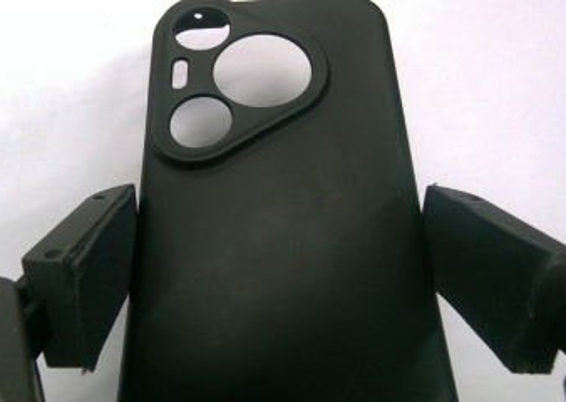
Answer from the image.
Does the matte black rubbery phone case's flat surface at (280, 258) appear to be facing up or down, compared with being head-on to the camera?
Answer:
Up
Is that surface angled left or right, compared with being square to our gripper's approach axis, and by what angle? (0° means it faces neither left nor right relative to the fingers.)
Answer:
6° left
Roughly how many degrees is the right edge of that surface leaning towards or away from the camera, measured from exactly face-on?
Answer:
1° away from the camera
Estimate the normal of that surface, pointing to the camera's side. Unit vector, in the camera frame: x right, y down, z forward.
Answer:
(0.02, -0.32, -0.95)
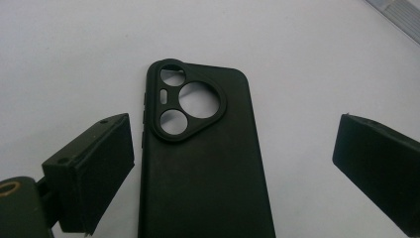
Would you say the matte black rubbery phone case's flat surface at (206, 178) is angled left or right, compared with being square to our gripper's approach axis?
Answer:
Right
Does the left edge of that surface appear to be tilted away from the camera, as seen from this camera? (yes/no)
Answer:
No
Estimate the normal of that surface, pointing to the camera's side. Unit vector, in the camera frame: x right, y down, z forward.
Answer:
(0.25, -0.40, -0.88)
